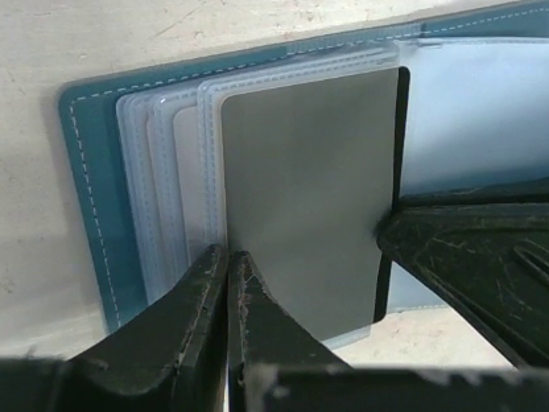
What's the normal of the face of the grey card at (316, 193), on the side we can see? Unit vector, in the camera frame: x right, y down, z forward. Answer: [0.46, 0.43, -0.77]
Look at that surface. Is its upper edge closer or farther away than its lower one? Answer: closer
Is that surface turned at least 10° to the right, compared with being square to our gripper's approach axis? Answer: yes
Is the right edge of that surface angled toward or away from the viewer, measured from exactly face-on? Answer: away
